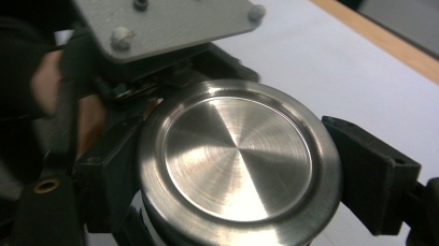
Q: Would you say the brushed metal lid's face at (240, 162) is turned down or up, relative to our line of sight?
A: Up
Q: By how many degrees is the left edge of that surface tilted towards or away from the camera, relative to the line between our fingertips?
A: Towards by 1°
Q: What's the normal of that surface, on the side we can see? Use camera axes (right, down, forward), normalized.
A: [0.06, -0.54, -0.84]
